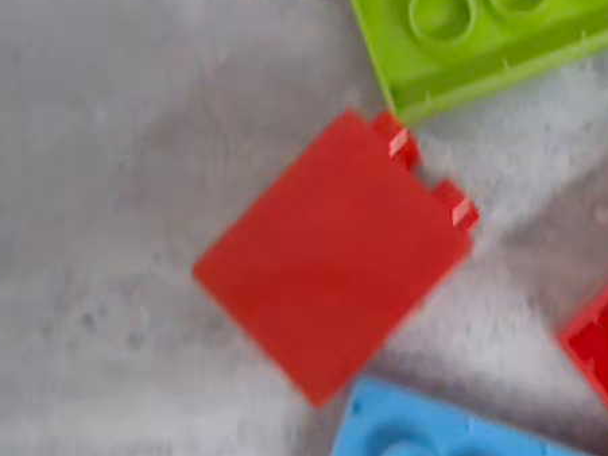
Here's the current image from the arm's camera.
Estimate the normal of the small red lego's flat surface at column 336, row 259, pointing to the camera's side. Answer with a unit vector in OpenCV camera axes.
[-0.16, -0.03, -0.99]
